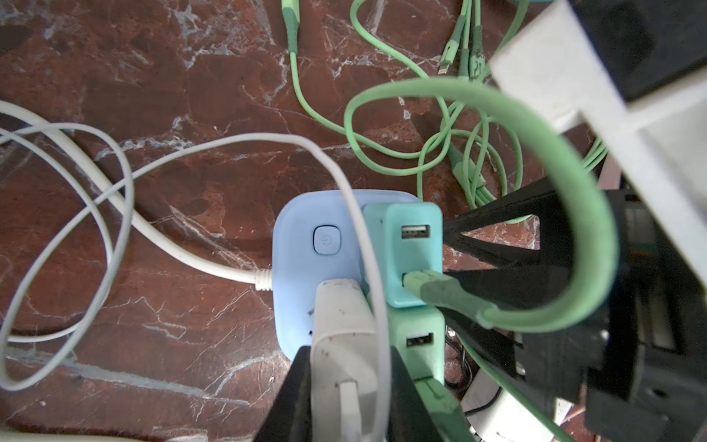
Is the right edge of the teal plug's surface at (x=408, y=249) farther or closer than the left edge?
farther
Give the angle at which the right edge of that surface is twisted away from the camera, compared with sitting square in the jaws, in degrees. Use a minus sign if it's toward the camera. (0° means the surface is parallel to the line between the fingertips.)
8
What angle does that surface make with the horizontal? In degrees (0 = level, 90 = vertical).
1 deg
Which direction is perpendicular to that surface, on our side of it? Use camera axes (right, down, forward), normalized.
(0.16, 0.06, -0.98)
